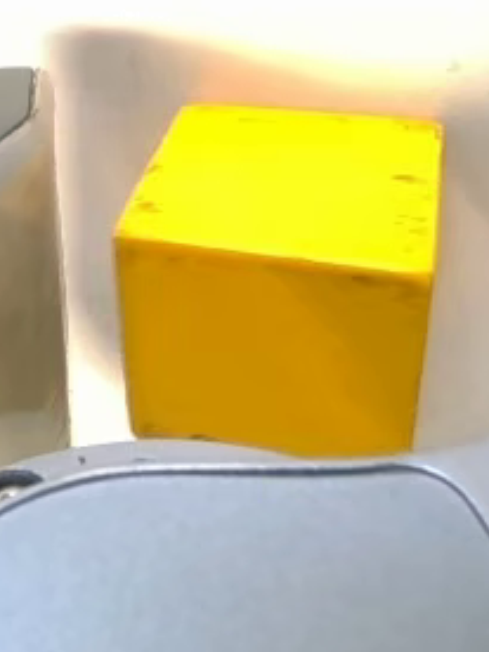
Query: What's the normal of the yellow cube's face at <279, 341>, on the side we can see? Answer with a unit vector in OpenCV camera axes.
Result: x=-0.19, y=0.59, z=-0.79
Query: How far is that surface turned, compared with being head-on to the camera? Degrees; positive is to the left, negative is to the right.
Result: 11
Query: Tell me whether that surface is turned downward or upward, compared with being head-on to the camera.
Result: downward
